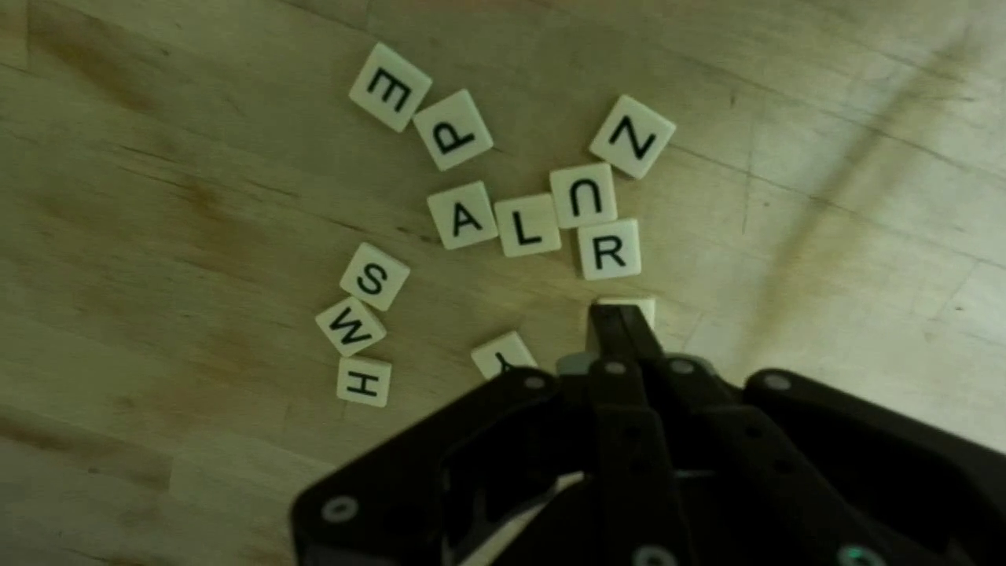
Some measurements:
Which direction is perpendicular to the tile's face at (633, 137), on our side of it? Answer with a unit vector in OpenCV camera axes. x=-0.11, y=0.41, z=-0.91
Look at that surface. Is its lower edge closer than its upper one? no
